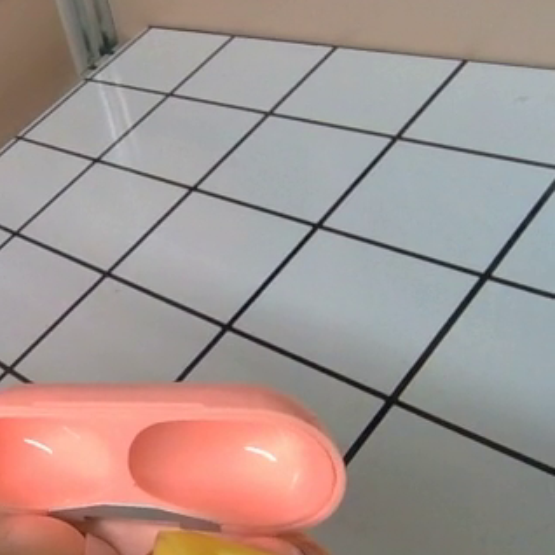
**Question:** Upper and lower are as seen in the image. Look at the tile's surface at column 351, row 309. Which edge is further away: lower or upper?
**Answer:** The upper edge

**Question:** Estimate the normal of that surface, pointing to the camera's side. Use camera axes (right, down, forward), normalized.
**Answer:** x=-0.07, y=-0.70, z=-0.71

